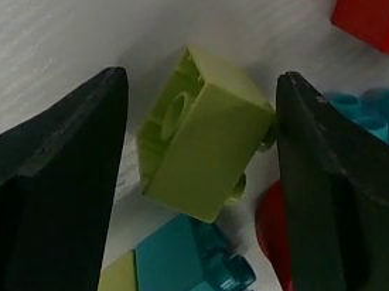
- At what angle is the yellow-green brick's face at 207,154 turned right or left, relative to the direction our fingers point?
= Right by 10°.
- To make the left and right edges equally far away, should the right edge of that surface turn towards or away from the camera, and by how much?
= Turn it towards the camera by 8°.
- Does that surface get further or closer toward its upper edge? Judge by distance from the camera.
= Closer.
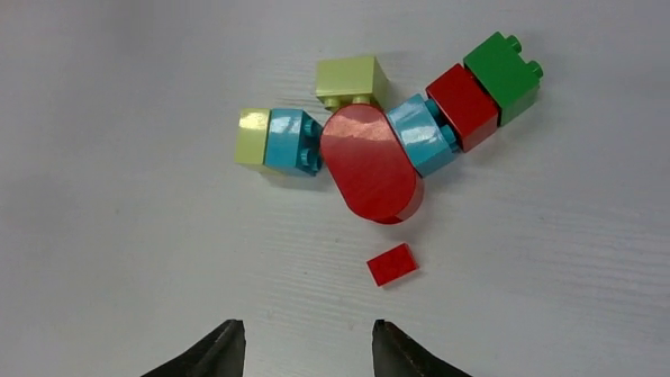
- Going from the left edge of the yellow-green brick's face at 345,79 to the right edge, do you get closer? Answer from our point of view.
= Yes.
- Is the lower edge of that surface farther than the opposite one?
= No.
